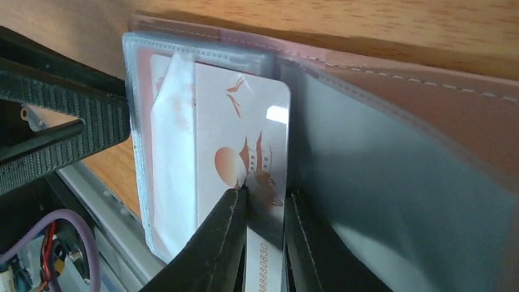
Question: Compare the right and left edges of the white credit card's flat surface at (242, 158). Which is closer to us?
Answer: The right edge.

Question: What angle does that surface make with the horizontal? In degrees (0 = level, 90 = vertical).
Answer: 8°.

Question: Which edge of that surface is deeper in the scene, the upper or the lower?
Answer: The lower edge.

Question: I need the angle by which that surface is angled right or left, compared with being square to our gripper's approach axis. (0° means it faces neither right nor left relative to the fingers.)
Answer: Left by 35°.

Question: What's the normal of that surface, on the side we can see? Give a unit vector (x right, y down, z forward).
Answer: (-0.58, 0.35, -0.74)

